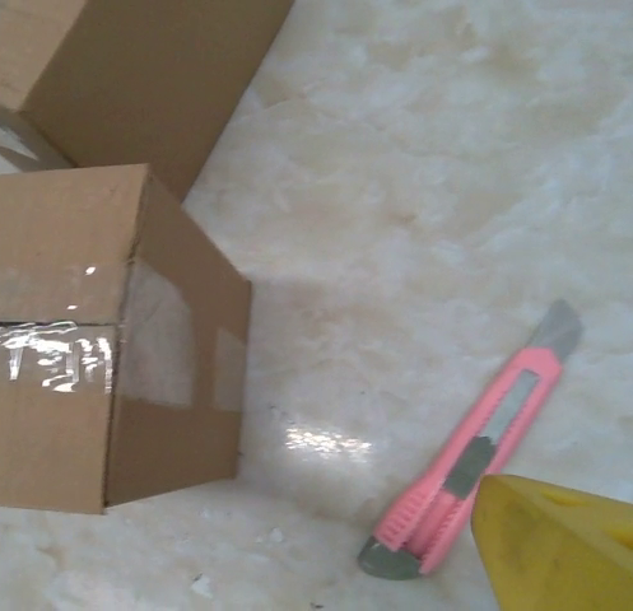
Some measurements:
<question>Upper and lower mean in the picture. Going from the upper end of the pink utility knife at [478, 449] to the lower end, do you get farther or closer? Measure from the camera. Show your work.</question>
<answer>Ends: lower [381, 586]; upper [577, 307]
Axis, upper to lower (right, down, forward): x=-0.59, y=0.78, z=-0.21
Result: closer</answer>
